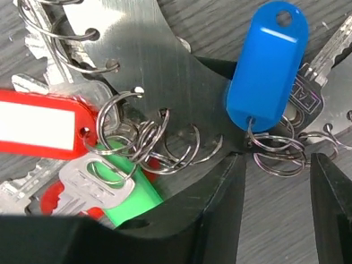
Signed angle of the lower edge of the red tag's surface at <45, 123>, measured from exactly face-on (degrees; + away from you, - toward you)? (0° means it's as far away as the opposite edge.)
13
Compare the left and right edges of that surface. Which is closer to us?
right
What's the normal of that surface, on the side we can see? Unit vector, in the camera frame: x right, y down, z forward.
(-0.12, 0.23, -0.97)
